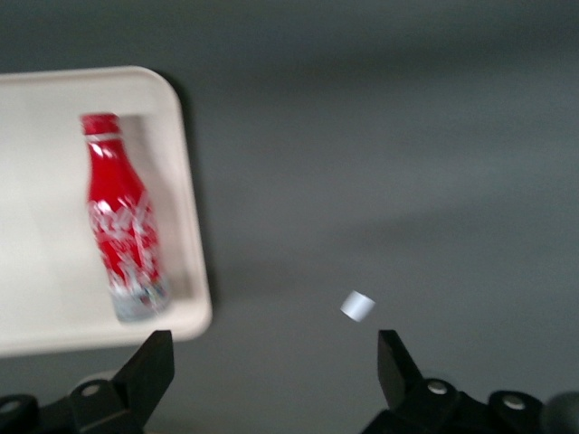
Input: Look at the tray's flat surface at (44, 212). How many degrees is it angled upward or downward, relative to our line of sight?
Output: 17° down
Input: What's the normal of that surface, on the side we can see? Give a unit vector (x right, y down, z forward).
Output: (0.05, 0.26, -0.96)
